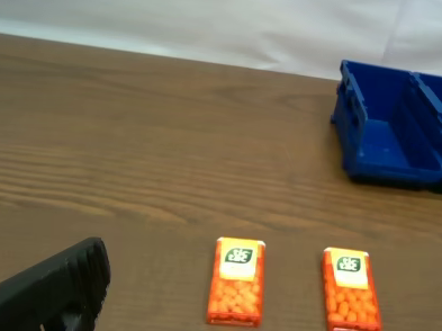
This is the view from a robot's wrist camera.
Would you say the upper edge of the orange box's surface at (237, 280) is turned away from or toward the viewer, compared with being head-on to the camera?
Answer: away
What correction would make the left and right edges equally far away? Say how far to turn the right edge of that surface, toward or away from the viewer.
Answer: turn it toward the viewer by 3 deg
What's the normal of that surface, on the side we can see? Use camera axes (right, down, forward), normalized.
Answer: (0.02, -0.74, -0.68)
